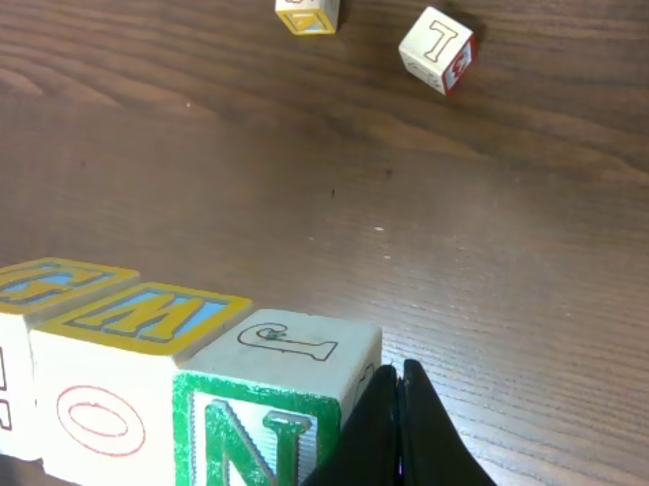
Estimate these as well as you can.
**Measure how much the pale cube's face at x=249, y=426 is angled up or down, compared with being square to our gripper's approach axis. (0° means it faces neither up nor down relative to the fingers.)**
15 degrees up.

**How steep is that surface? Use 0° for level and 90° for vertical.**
14 degrees.

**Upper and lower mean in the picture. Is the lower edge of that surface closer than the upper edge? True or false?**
False.

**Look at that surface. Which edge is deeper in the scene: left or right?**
The left edge.

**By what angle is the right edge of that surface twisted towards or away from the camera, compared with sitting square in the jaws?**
10 degrees towards the camera.

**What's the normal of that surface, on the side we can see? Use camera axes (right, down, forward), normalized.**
(-0.31, 0.17, -0.94)

